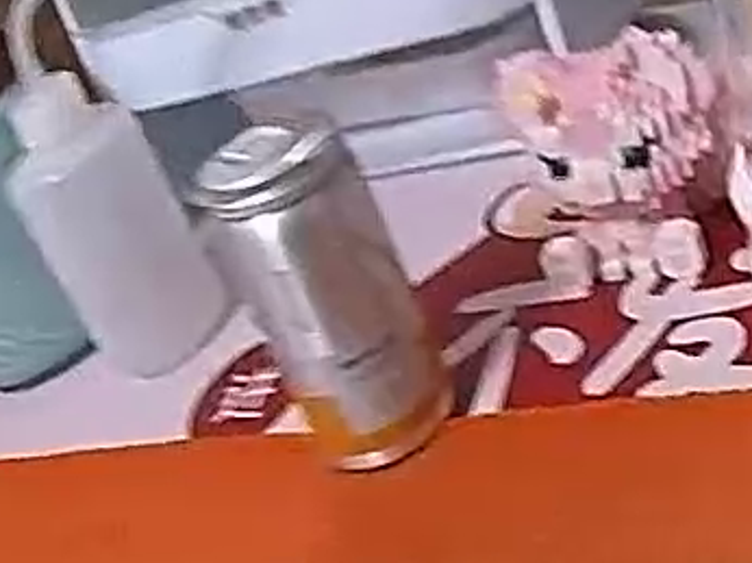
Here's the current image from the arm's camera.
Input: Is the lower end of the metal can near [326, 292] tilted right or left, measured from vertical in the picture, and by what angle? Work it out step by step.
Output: Ends: lower [402, 458]; upper [256, 123]
Result: Right by 24 degrees.
